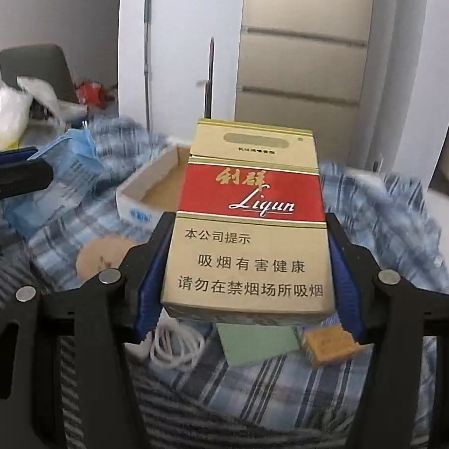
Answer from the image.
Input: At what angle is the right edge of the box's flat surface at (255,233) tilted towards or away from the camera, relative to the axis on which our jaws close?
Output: away from the camera by 5 degrees
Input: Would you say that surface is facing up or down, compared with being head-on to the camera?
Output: up
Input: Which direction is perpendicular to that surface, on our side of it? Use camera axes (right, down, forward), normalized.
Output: (0.03, -0.46, -0.89)
